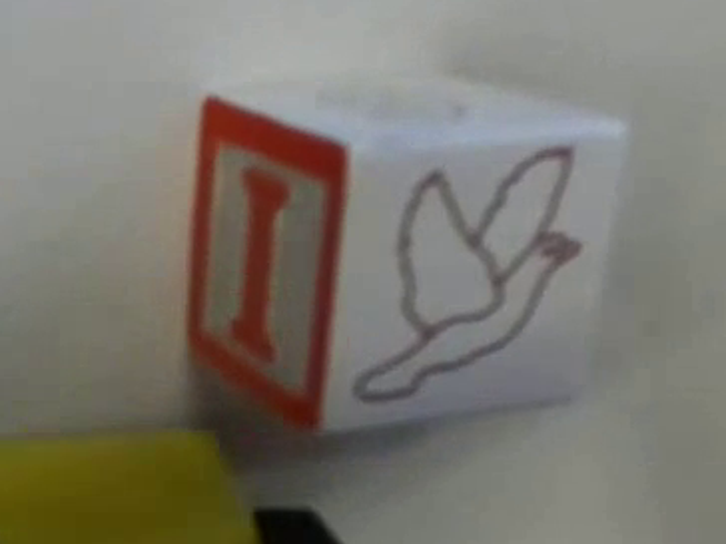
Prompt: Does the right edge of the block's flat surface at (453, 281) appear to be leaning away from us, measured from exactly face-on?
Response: Yes.

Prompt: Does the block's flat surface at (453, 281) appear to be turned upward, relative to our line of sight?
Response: No.

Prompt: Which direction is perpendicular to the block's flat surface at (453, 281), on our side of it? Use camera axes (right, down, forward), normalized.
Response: x=0.51, y=0.29, z=-0.81

